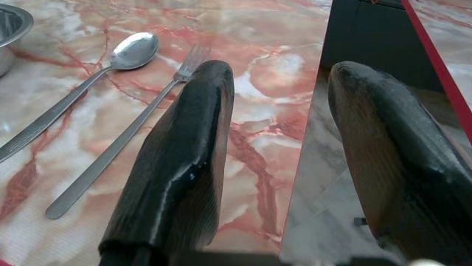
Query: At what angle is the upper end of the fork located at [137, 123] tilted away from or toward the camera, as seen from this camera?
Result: Away by 42 degrees
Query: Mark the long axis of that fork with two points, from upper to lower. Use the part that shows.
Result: [206, 46] and [51, 219]
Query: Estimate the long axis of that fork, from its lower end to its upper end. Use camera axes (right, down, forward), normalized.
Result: (0.29, -0.64, 0.71)
